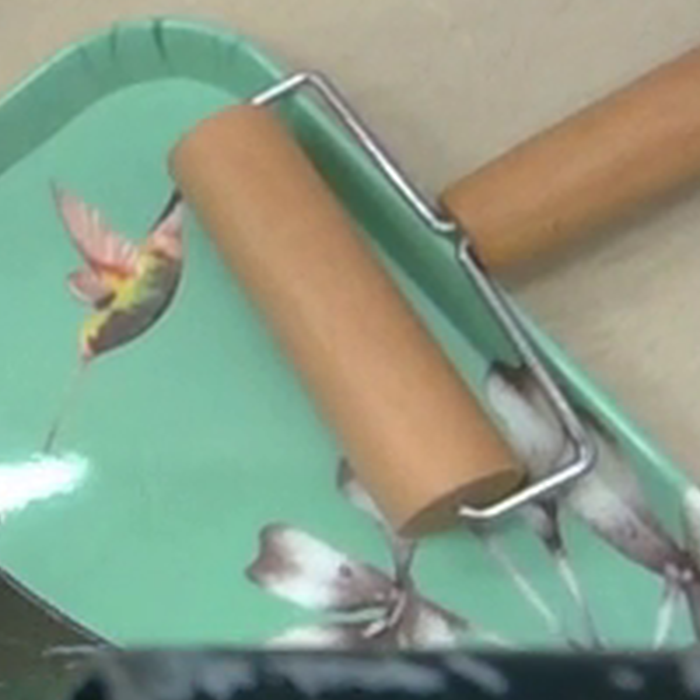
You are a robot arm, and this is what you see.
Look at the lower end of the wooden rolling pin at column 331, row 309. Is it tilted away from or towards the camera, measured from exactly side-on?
towards
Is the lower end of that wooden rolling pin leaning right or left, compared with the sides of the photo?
right
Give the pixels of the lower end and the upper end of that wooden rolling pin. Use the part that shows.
column 466, row 515 and column 207, row 120
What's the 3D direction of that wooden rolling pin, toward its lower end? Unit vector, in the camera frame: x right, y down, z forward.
[0.48, 0.81, -0.33]
